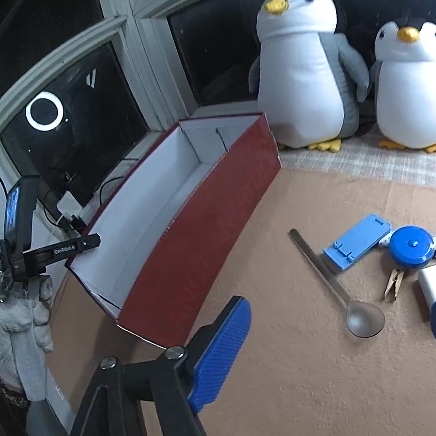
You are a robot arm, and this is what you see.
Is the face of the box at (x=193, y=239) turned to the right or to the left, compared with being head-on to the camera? Right
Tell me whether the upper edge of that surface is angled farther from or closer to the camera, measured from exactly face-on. Closer
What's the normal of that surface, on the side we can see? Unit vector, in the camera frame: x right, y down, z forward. (0.75, 0.17, -0.64)
